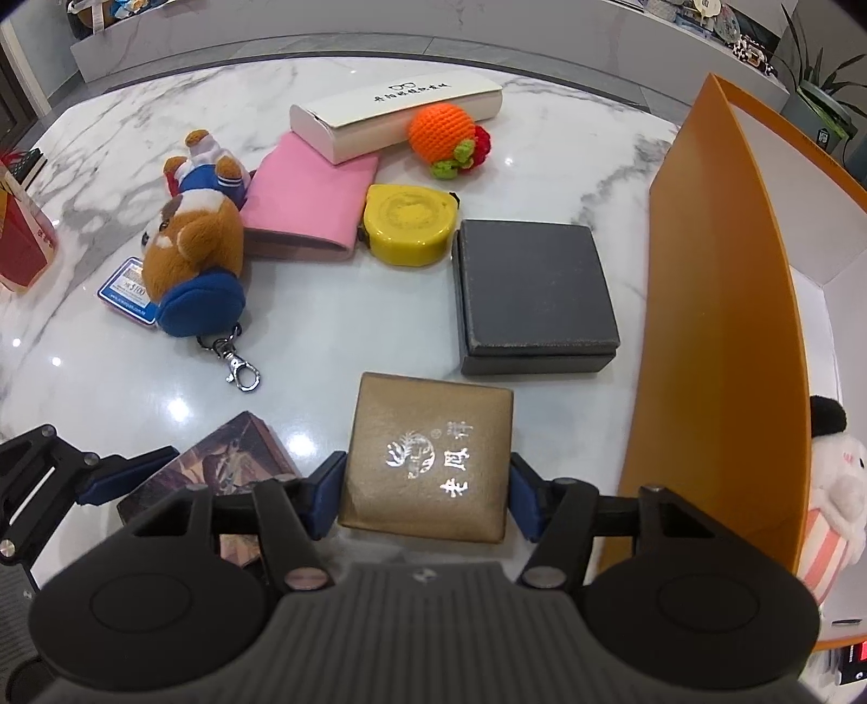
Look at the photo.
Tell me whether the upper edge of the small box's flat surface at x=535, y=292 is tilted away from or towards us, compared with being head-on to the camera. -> away
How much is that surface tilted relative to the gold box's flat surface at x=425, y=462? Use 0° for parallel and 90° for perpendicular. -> 3°
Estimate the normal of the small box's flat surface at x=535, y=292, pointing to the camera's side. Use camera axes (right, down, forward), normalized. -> [0.04, -0.40, -0.92]
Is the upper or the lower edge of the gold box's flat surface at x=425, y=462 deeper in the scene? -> upper
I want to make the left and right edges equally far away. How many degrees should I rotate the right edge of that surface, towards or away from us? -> turn it 2° away from us
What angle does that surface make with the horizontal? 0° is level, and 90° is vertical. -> 3°
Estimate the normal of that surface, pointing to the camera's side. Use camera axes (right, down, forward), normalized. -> [-0.01, -0.41, -0.91]
